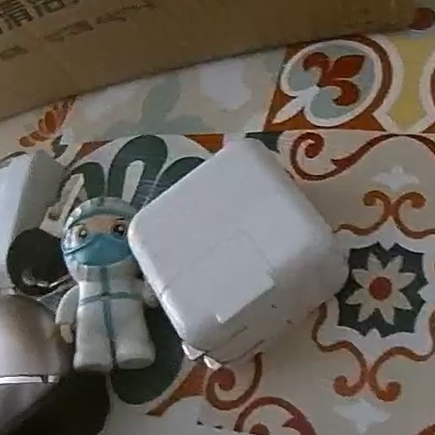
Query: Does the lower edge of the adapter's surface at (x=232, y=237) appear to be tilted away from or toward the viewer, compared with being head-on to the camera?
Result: toward
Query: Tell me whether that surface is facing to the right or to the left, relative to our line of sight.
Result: left
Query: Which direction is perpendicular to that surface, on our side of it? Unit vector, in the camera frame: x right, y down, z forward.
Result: (-0.39, -0.44, -0.81)
